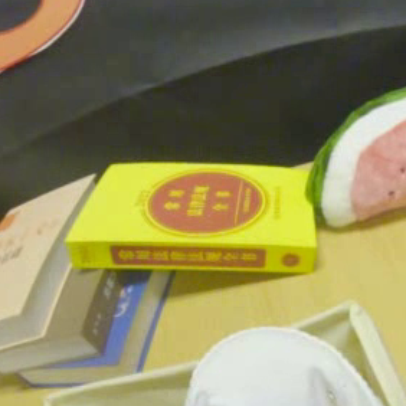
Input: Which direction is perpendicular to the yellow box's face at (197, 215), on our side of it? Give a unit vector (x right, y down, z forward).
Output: [-0.01, -0.80, -0.60]
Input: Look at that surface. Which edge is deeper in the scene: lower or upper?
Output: Upper
